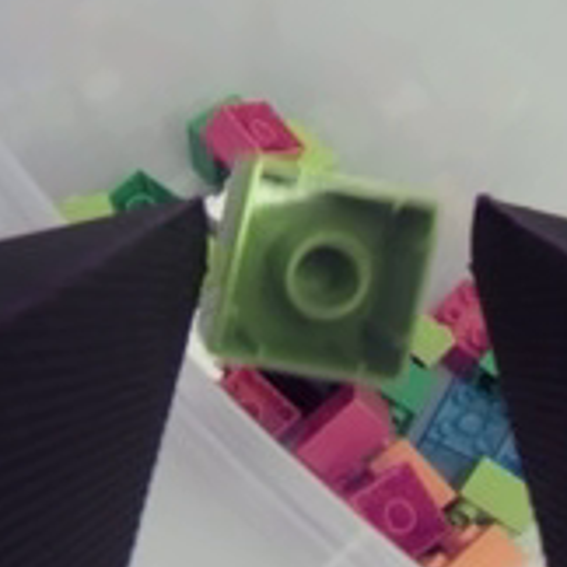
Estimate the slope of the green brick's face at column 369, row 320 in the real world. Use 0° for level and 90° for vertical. 41 degrees
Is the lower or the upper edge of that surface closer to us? upper
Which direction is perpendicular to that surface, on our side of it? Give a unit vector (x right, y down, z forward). (-0.02, 0.24, -0.97)
